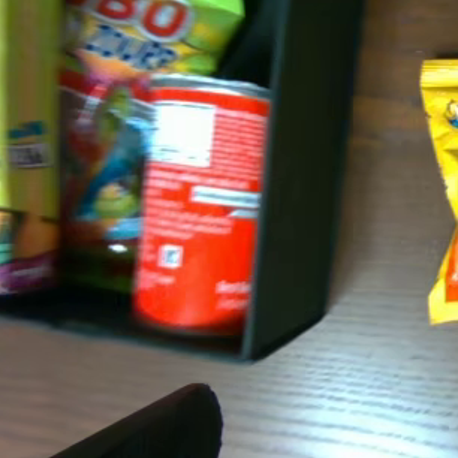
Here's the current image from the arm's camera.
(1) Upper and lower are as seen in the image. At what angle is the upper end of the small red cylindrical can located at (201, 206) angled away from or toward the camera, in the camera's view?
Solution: 4 deg toward the camera
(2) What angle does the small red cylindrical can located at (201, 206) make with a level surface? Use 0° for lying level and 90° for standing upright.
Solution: 0 deg
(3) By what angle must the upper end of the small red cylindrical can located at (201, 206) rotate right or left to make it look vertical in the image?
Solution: turn it 5 deg left
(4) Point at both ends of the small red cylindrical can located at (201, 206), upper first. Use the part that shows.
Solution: (213, 76) and (190, 334)
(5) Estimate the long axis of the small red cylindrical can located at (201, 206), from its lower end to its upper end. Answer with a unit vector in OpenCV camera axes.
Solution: [0.09, -0.99, -0.10]
